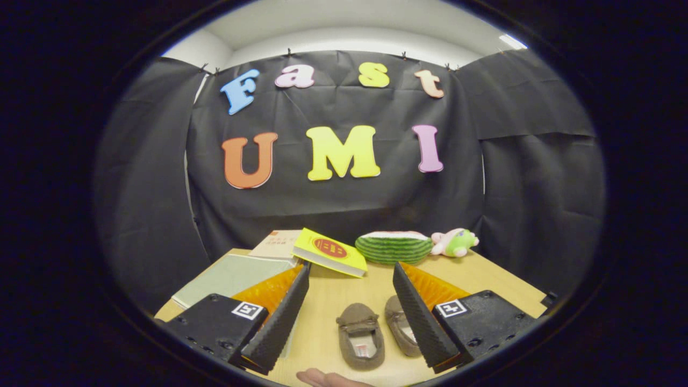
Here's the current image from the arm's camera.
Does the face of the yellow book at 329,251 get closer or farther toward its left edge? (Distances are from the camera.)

Closer

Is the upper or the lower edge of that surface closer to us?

The lower edge

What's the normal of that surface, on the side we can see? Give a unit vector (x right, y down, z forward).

[0.43, -0.89, -0.12]

